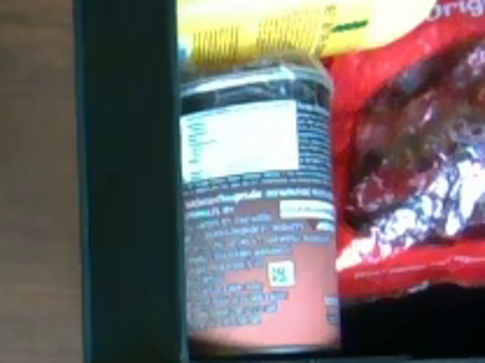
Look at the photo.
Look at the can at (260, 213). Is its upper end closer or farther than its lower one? Farther
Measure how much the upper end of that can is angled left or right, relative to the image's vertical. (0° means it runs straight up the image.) 1 degree left
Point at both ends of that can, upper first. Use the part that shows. (256, 62) and (264, 356)
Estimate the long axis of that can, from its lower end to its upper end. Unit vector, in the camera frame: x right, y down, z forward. x=-0.09, y=-0.97, z=0.22
